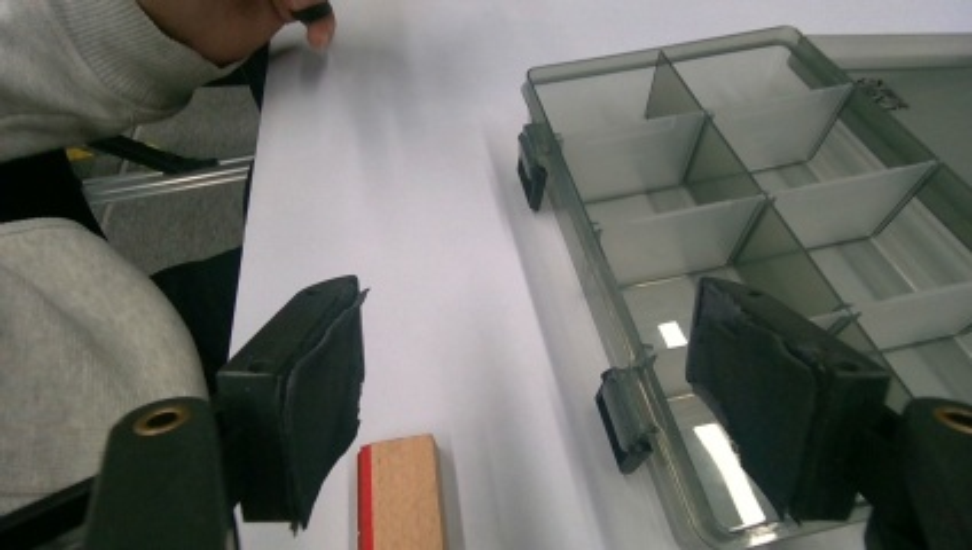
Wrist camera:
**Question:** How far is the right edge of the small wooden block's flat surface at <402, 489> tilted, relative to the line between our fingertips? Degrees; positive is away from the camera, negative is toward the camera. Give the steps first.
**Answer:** Normal (right, down, forward): x=-0.06, y=-0.56, z=-0.83
Line between the fingertips: x=1.00, y=0.01, z=0.01
Result: -4

